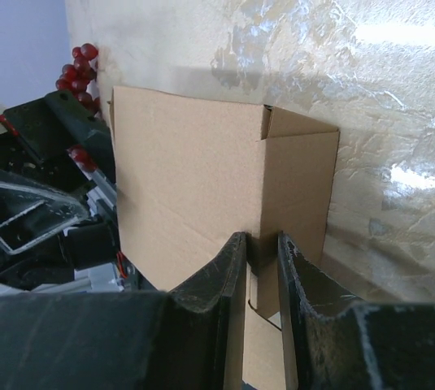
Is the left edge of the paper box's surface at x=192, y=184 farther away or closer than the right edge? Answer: farther away
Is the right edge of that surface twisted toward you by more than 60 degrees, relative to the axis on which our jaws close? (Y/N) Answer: N
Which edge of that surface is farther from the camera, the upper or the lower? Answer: lower
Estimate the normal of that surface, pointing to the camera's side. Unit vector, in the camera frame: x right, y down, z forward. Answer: (-0.82, 0.15, -0.55)
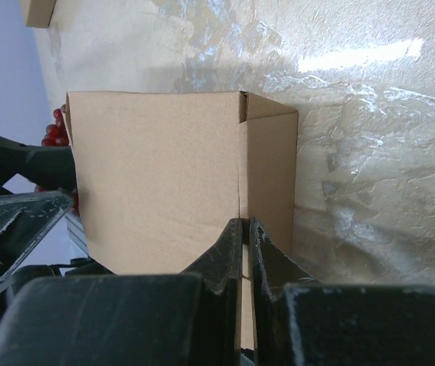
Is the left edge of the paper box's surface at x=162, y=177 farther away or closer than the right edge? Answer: farther away
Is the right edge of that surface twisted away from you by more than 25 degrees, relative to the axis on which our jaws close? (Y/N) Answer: N
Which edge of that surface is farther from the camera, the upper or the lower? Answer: lower
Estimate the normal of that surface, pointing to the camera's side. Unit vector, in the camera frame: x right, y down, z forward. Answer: (-0.70, 0.19, -0.69)
